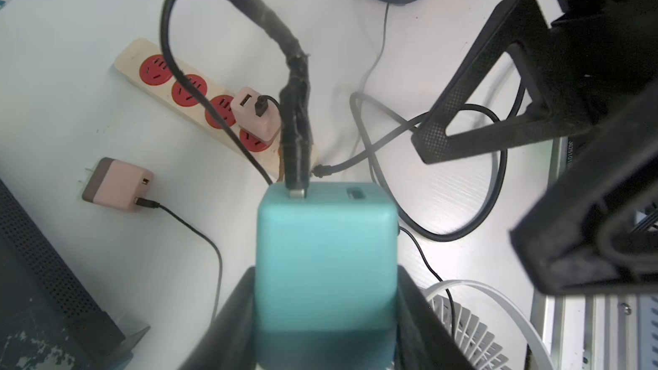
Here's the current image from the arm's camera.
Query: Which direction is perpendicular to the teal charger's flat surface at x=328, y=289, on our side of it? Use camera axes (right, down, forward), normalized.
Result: (0.06, 0.22, -0.97)
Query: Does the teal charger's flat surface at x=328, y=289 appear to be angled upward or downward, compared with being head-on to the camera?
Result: Down
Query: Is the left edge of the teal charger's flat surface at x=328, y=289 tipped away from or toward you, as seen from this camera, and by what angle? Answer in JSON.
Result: {"direction": "toward", "degrees": 4}
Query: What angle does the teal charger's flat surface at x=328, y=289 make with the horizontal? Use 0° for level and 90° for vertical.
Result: 23°
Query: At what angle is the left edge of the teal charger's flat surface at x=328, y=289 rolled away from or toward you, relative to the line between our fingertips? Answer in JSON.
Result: {"direction": "toward", "degrees": 3}
